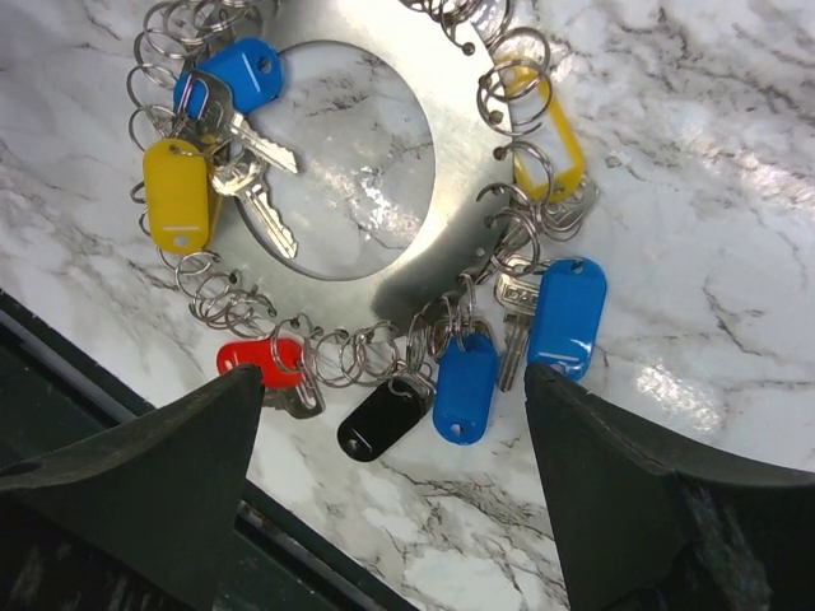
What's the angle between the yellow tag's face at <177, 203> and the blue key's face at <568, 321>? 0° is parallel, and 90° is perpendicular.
40°
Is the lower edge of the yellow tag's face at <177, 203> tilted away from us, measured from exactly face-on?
Yes
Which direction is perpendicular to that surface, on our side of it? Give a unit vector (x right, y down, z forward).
x=0.35, y=0.54, z=-0.76
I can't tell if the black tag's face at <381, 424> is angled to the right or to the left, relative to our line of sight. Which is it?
Left
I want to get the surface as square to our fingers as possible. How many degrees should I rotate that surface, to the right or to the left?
Turn it right by 25°
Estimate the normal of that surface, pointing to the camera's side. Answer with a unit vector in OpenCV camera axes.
x=-0.37, y=0.27, z=-0.89
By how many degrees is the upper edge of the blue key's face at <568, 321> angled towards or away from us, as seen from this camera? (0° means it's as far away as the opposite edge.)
Towards by 19°
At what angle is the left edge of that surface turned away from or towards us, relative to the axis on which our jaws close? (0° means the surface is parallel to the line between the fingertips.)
Away by 16°
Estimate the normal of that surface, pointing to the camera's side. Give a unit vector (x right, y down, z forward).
x=-0.27, y=0.30, z=-0.92
